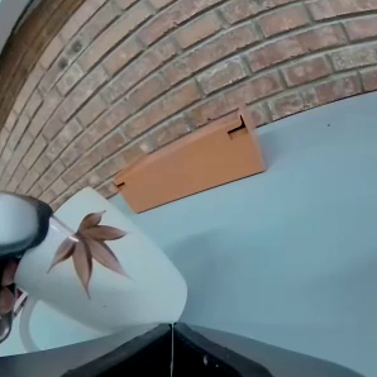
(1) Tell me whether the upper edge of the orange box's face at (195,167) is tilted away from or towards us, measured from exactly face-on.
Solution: towards us
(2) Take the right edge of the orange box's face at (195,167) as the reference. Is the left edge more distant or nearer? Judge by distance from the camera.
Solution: more distant
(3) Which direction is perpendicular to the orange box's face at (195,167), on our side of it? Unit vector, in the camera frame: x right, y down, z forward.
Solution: [-0.25, 0.49, -0.83]
